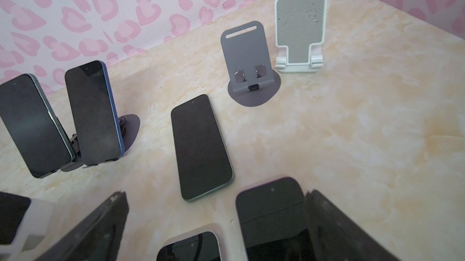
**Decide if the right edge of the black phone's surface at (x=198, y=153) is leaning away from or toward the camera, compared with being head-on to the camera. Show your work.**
Normal (right, down, forward): [-0.25, -0.48, -0.84]
Result: toward

